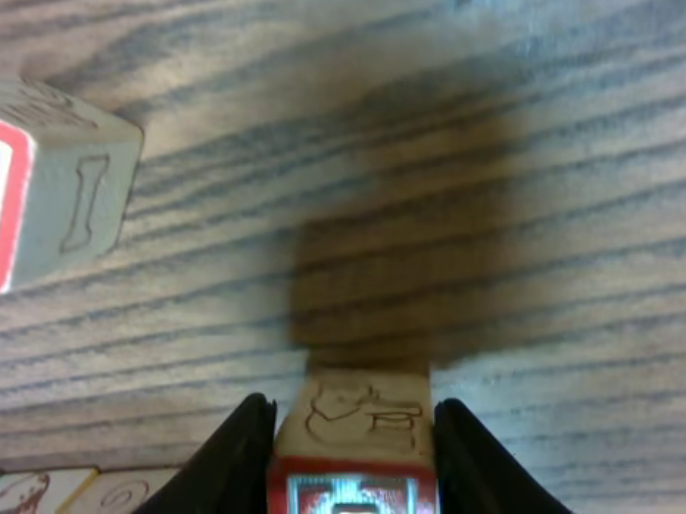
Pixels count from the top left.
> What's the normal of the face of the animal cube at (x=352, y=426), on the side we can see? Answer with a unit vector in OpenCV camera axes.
[0.02, -0.99, -0.14]
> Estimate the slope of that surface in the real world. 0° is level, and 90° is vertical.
81 degrees
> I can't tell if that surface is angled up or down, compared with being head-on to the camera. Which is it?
Up
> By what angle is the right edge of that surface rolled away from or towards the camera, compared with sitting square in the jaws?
Away from the camera by 1 degree
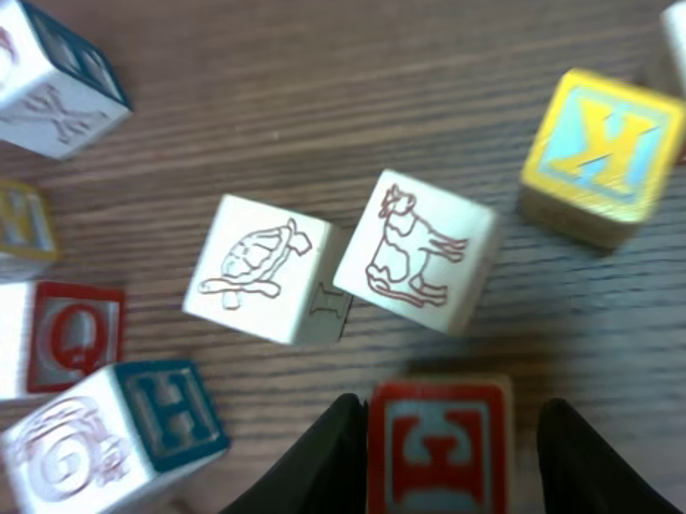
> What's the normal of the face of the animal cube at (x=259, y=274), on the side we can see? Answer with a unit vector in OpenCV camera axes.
[-0.37, -0.14, -0.92]
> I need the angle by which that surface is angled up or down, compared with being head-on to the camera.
Up by 7 degrees
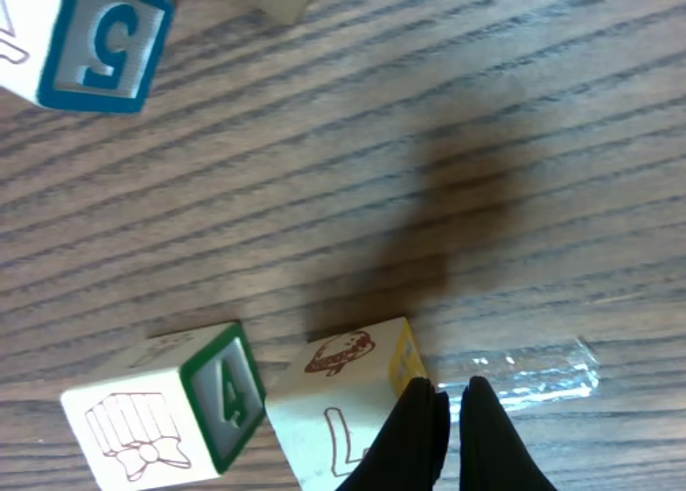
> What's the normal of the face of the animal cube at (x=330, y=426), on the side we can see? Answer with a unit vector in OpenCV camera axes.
[-0.26, 0.18, -0.95]
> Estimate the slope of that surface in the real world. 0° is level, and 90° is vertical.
3 degrees
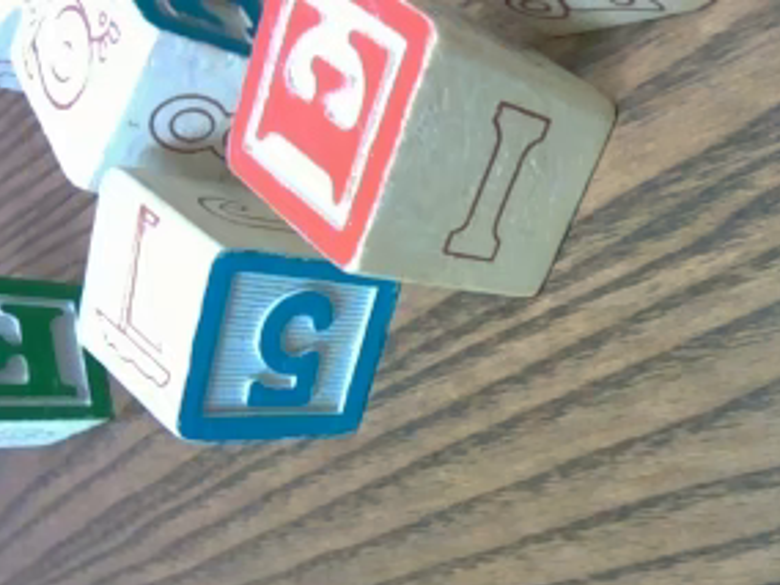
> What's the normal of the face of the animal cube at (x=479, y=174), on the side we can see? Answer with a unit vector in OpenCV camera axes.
[0.53, 0.47, -0.71]
